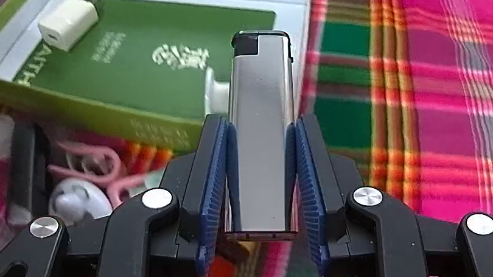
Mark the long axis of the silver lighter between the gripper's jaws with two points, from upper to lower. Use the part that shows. (x=260, y=30) and (x=261, y=239)
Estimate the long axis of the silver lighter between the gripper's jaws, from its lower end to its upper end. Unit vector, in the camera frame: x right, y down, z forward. (0.01, -0.94, 0.33)
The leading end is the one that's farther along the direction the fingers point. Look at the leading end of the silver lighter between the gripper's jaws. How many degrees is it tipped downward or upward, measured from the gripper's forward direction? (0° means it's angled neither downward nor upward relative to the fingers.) upward by 40 degrees
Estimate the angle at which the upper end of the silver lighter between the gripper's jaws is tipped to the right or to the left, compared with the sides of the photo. 0 degrees
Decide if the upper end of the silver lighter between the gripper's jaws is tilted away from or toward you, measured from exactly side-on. away from me
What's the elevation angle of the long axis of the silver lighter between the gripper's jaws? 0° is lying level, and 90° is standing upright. 12 degrees
